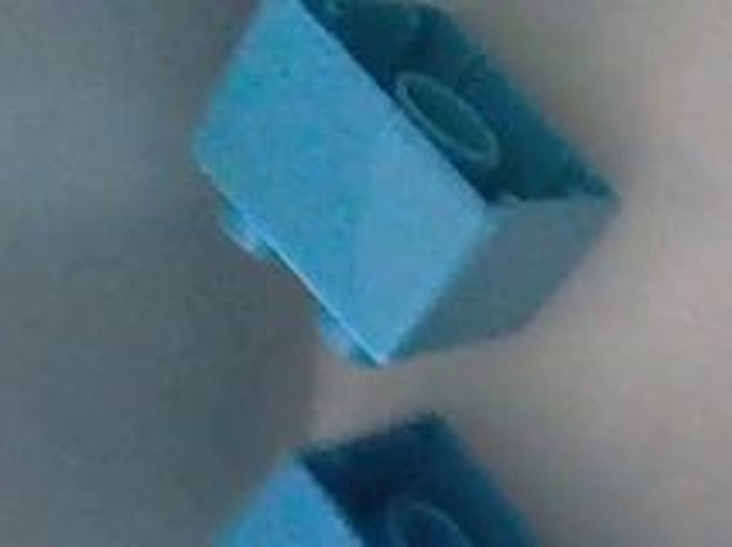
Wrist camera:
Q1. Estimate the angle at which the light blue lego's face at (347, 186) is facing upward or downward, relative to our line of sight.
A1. Down by 1°

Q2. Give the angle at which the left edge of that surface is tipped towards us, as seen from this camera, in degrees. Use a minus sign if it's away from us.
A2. -32

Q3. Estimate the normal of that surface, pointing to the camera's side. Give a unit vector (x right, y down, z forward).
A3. x=-0.52, y=0.06, z=-0.85

